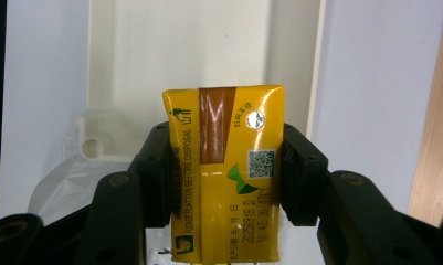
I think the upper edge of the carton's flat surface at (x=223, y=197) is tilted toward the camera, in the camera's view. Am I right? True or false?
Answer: true
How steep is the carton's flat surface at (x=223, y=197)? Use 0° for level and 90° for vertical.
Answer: 5 deg
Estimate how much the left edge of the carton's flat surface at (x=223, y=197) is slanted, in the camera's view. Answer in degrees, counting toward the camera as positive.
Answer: 6
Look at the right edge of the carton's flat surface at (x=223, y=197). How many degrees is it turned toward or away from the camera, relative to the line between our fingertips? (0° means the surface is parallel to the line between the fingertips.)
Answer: away from the camera by 2 deg
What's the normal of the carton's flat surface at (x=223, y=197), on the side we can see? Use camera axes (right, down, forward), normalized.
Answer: x=0.09, y=0.17, z=-0.98
